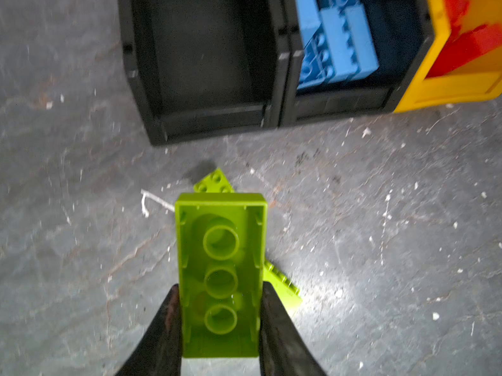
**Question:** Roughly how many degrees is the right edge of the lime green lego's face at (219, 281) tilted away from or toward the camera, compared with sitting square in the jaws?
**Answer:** 1 deg away from the camera

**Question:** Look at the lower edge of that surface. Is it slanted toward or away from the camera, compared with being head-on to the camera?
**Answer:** away from the camera

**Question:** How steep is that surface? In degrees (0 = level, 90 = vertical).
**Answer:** 13 deg

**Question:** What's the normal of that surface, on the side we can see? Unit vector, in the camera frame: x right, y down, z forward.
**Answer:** x=0.16, y=0.20, z=-0.97

